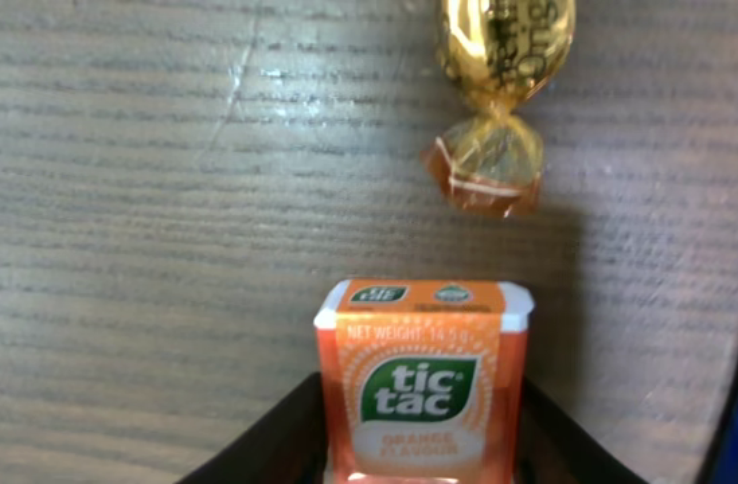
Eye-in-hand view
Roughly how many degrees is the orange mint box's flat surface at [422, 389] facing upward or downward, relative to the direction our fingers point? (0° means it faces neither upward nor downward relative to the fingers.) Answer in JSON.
{"direction": "up", "degrees": 11}
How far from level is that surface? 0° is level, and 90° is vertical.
3°
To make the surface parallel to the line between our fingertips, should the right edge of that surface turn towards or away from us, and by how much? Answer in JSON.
{"turn": "towards", "degrees": 2}
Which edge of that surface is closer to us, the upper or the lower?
upper
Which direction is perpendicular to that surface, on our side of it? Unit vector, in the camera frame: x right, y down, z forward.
x=-0.12, y=0.27, z=-0.96
